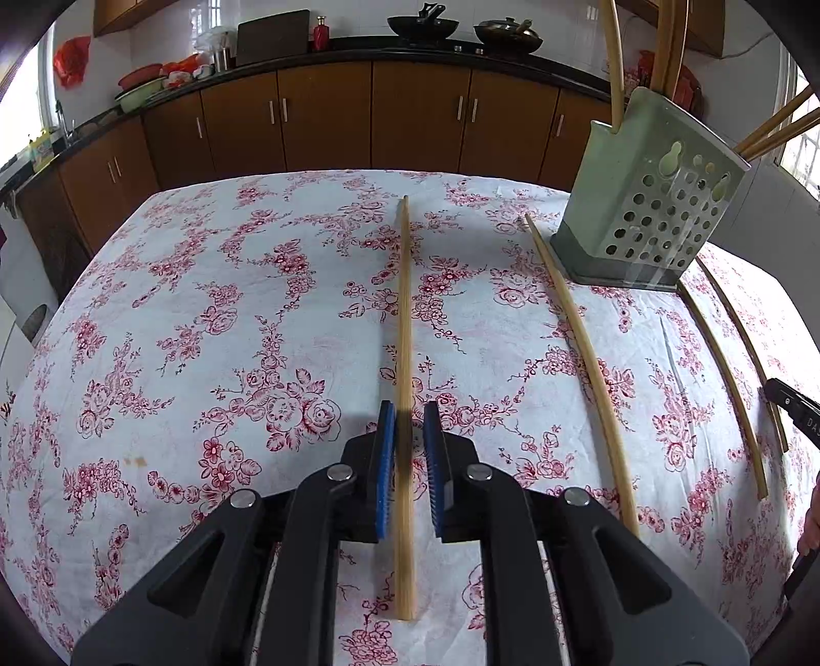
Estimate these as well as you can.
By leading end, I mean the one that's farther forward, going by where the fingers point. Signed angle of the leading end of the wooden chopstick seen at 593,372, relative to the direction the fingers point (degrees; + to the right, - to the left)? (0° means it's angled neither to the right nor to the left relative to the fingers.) 1
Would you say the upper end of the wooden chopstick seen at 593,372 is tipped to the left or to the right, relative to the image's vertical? to the left
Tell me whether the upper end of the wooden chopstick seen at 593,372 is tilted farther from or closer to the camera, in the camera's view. farther from the camera
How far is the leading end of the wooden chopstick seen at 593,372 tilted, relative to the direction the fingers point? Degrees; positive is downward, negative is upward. -36
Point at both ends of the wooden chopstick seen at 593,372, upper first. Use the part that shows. 524,214 and 630,537
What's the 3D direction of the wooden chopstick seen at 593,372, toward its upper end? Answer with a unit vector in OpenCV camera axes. x=0.01, y=-0.77, z=0.63
